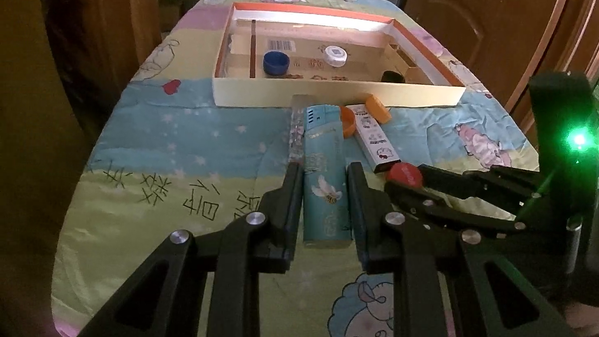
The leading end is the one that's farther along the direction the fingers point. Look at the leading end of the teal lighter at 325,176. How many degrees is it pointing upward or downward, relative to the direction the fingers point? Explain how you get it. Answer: Ends: upper 319,105; lower 330,247
Axis, lower to upper (right, down, forward): [-0.01, -0.89, 0.46]
Fingers: [0.09, -0.50, 0.86]
Result: 33 degrees up
